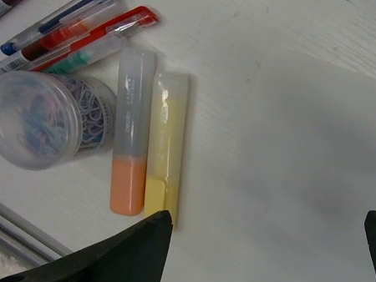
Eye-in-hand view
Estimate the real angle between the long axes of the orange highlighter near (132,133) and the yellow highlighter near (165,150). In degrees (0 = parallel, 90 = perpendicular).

3 degrees.

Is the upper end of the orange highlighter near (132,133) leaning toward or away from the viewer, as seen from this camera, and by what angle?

1 degree toward.

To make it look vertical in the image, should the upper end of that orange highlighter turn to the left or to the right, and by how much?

Turn it 4 degrees left.

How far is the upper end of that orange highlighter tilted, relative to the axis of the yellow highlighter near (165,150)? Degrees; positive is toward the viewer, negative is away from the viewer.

-3

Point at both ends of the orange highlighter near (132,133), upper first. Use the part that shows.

(138,49) and (126,215)

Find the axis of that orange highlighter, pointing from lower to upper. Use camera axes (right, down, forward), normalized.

(0.09, -1.00, -0.02)

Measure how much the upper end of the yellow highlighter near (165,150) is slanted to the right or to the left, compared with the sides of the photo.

6 degrees right.

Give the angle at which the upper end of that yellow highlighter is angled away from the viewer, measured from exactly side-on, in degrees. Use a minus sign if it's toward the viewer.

-6

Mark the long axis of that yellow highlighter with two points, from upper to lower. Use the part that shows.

(173,71) and (157,227)

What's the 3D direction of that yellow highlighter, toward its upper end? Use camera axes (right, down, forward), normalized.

(0.11, -0.99, -0.07)

